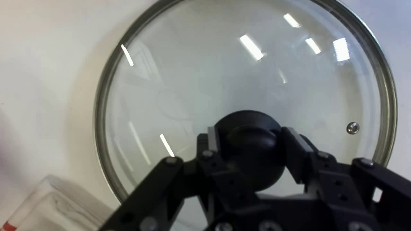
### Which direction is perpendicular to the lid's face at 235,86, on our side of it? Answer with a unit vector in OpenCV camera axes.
[-0.03, 0.22, -0.98]

